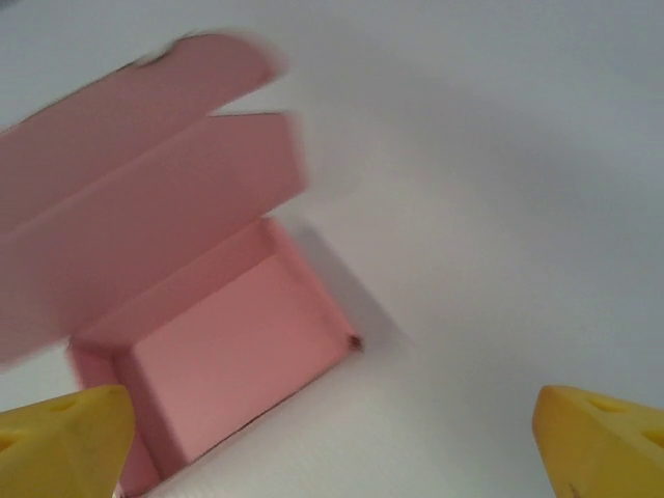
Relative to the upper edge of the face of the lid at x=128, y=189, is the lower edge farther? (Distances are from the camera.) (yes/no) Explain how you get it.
Normal (right, down, forward): x=0.56, y=0.70, z=-0.43
Result: yes
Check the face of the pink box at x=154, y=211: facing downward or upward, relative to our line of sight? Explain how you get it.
Normal (right, down, forward): x=0.57, y=0.71, z=-0.42
Result: downward
